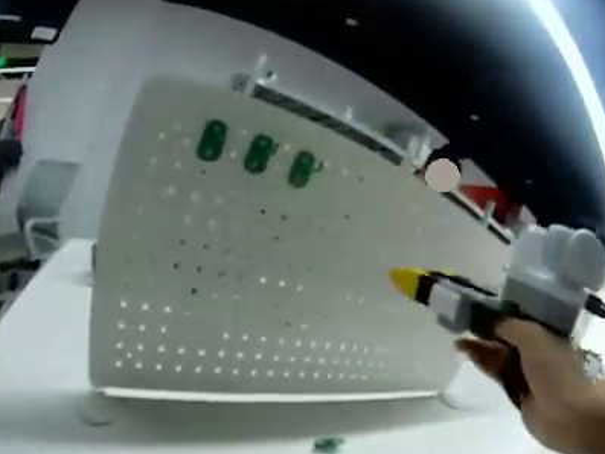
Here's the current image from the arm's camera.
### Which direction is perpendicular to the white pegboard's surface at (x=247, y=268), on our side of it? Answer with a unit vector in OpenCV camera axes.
x=0.42, y=0.21, z=-0.88

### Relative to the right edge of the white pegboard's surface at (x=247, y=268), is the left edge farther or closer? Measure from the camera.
closer

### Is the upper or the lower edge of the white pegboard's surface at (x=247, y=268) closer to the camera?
upper

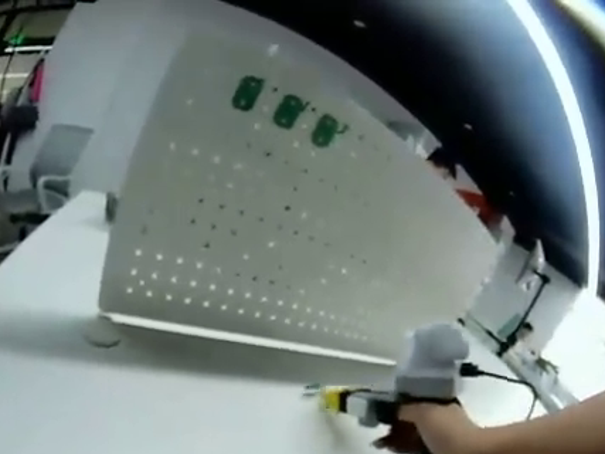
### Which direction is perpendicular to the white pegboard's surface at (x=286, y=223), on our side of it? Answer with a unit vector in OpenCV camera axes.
x=0.41, y=0.30, z=-0.86

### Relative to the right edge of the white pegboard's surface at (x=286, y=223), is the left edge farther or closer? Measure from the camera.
closer

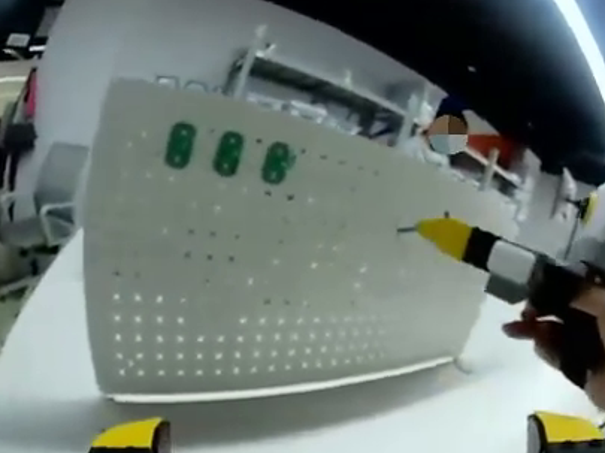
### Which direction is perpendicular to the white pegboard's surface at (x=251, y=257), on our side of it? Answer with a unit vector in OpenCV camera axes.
x=0.40, y=0.27, z=-0.88

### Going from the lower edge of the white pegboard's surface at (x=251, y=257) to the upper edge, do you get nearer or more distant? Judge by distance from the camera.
nearer

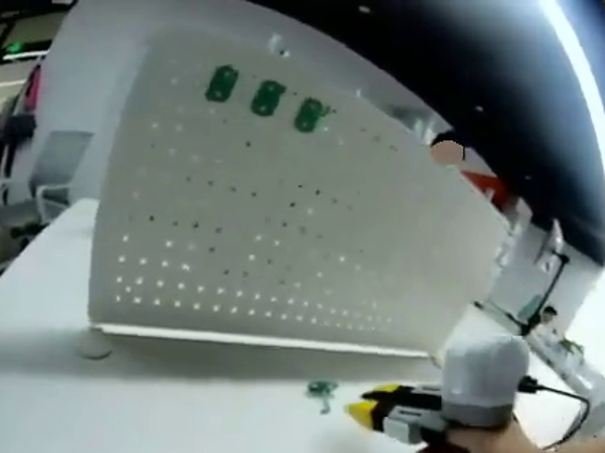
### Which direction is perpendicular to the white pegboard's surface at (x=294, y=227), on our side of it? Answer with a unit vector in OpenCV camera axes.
x=0.40, y=0.30, z=-0.87

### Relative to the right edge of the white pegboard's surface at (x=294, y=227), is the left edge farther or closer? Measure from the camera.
closer

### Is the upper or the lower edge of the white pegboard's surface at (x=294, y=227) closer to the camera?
upper

